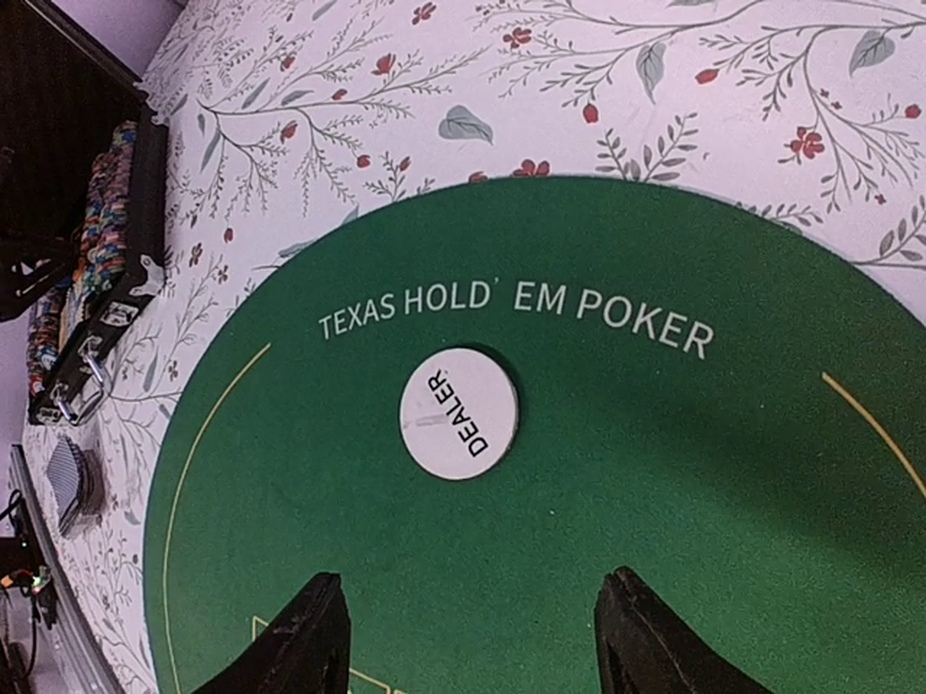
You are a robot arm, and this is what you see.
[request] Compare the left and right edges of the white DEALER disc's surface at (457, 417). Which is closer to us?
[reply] the right edge
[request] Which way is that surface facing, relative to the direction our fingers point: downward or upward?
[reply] upward
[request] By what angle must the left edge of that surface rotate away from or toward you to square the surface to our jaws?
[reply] turn it 27 degrees toward me
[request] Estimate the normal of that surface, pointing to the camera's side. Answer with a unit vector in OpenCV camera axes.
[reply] [-0.47, -0.18, -0.87]
